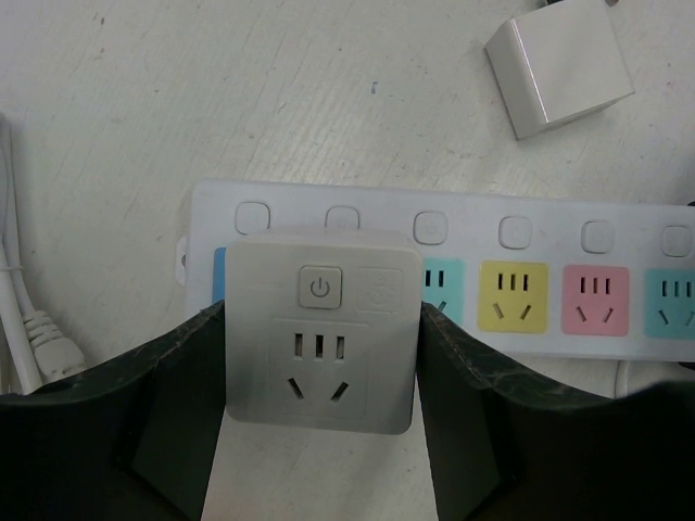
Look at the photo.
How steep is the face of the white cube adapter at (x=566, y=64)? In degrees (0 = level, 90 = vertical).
1°
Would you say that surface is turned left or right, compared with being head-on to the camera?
right
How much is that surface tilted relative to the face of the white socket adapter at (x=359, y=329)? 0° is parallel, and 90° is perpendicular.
7°
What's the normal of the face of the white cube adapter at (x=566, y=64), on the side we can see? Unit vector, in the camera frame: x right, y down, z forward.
(0.08, 0.02, -1.00)
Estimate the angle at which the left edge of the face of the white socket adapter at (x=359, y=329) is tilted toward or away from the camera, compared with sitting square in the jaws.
away from the camera by 2°
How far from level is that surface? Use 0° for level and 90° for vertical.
7°
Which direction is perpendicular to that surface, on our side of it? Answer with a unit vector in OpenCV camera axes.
(-0.03, -0.02, -1.00)
